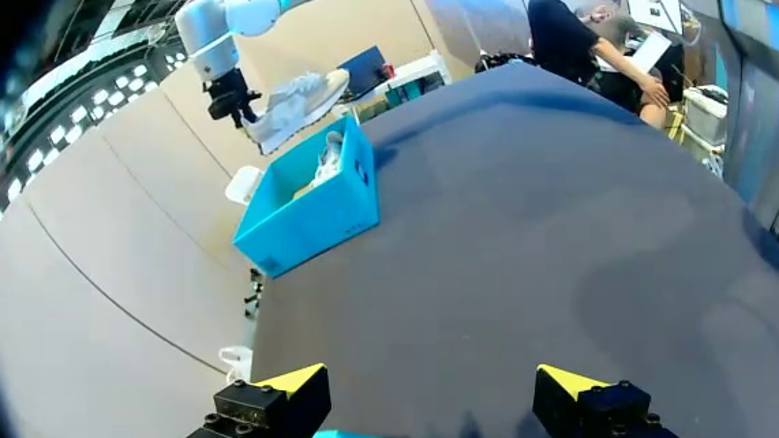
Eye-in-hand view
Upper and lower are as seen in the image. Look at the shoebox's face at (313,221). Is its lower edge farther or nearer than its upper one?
Farther
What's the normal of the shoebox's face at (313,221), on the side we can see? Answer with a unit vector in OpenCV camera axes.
x=0.12, y=0.63, z=-0.77
